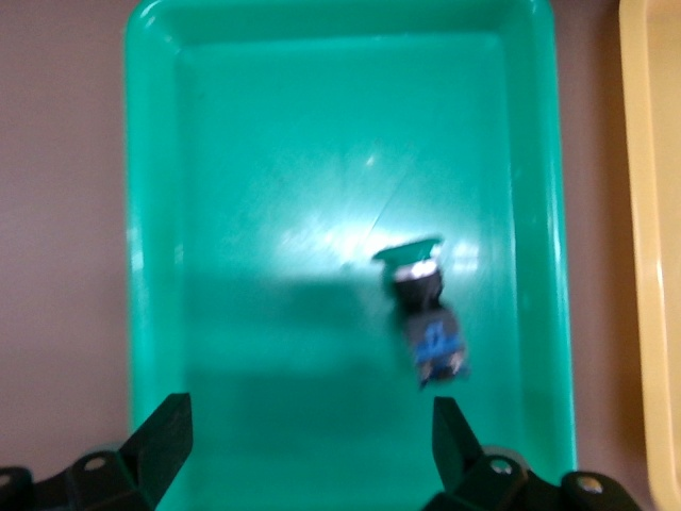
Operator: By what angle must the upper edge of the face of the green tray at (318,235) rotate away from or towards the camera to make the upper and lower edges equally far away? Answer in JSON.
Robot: {"turn": "towards", "degrees": 4}
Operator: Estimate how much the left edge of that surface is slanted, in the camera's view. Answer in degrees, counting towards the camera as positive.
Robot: -4
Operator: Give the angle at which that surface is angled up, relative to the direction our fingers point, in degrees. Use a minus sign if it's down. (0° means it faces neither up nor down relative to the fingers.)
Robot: 8
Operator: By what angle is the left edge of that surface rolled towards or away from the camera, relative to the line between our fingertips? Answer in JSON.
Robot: {"direction": "away", "degrees": 1}
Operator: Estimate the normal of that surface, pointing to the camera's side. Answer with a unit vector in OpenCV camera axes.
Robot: x=-0.02, y=-0.03, z=-1.00
